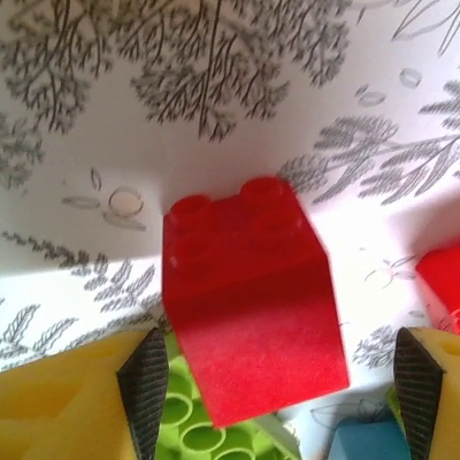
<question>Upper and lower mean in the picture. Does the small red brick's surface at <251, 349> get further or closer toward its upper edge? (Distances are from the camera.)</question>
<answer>Closer.</answer>
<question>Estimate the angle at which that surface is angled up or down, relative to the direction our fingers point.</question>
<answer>0 deg.</answer>
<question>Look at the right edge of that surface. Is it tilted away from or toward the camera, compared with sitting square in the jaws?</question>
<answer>Away from the camera.</answer>
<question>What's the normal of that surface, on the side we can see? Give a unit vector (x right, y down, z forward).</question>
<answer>[0.07, 0.51, -0.86]</answer>
